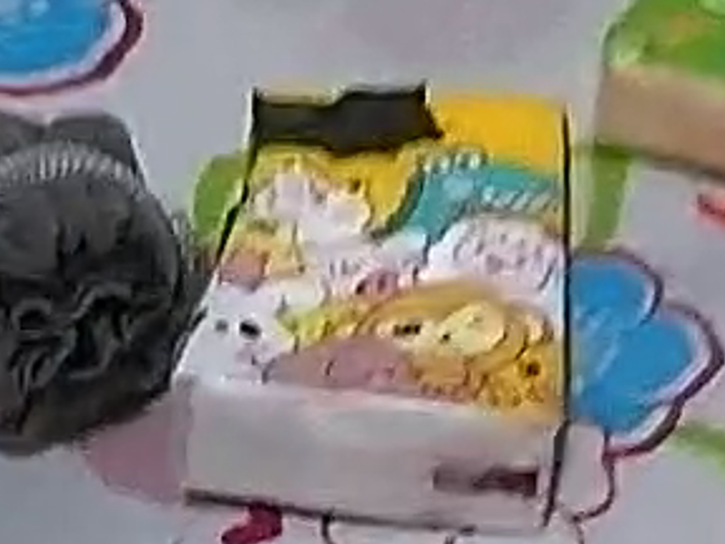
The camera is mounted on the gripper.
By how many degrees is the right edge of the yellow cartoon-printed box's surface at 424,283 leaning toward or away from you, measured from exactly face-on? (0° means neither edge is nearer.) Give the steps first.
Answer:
Normal (right, down, forward): (-0.06, -0.77, -0.63)
Result: 3 deg toward.
